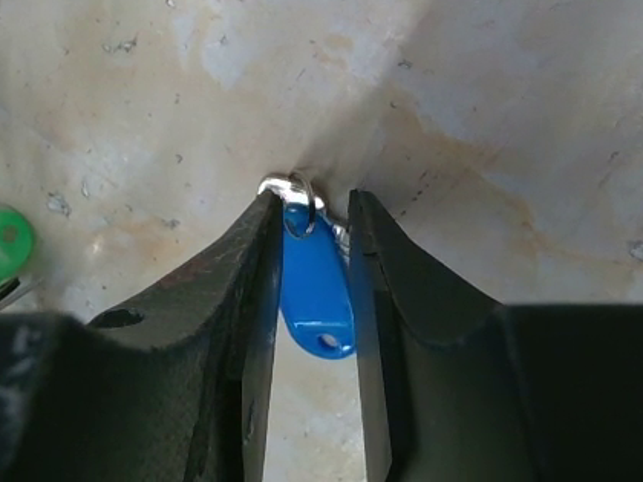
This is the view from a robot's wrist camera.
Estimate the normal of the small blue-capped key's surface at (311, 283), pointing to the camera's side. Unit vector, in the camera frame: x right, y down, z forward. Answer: x=-0.35, y=0.51, z=-0.78
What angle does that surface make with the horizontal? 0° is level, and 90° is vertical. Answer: 1 degree
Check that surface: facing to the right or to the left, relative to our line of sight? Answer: left
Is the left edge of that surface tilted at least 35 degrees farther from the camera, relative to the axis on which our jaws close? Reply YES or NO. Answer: NO
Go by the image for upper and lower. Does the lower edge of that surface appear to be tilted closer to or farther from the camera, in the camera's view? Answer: farther
